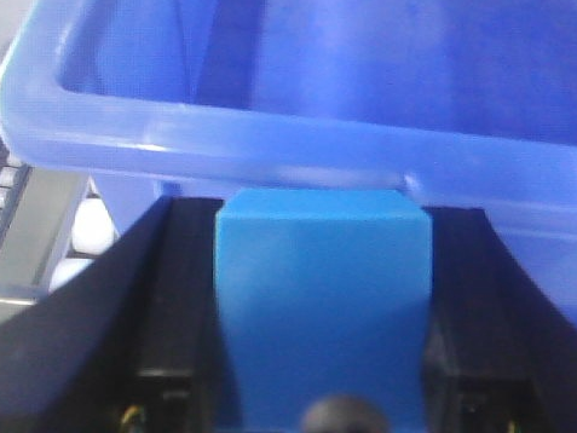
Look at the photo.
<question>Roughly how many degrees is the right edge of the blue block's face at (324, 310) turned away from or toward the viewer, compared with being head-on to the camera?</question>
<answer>3 degrees away from the viewer</answer>
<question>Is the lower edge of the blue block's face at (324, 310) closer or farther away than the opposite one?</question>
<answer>farther away</answer>
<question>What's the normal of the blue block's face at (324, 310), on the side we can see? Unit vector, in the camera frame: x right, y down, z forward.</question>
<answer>x=-0.01, y=0.20, z=-0.98</answer>
